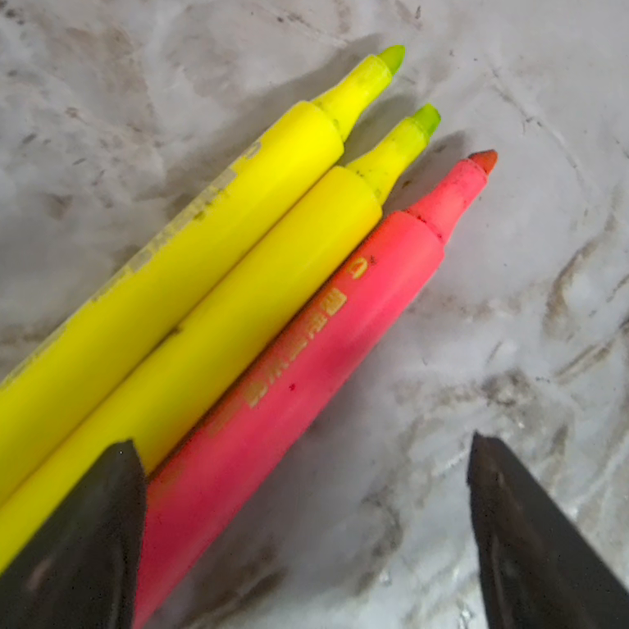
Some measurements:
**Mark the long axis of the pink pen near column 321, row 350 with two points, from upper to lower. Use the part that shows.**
column 490, row 148 and column 113, row 598

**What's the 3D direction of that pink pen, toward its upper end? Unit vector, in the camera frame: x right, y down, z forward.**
[0.69, -0.72, 0.08]

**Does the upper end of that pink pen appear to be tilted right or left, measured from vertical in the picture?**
Right.

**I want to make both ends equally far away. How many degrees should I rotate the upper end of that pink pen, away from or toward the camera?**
Turn it toward the camera by 3°.

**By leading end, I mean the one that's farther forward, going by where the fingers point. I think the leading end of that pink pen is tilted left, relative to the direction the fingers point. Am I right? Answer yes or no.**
No.

